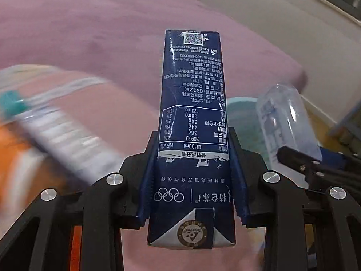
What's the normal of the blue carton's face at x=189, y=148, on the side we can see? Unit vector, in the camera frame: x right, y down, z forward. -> [0.04, -0.34, -0.94]
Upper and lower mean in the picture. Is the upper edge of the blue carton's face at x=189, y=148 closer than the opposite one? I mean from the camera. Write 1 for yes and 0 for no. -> 0
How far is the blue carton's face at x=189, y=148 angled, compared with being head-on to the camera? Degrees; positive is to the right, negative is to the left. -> 4
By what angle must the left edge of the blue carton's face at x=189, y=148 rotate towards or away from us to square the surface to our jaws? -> Turn it away from us by 5 degrees.
